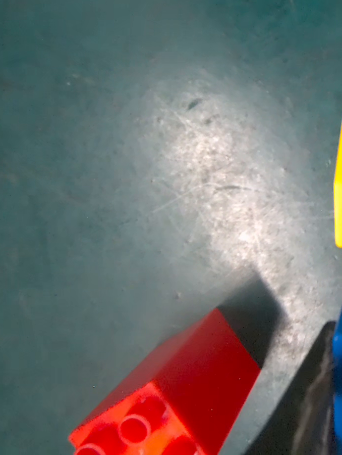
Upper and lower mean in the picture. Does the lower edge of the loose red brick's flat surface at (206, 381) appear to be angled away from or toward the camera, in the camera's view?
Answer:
toward
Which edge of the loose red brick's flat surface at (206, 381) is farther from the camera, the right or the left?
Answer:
right
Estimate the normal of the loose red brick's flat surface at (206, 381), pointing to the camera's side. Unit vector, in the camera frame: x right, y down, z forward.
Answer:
x=0.65, y=-0.49, z=-0.58
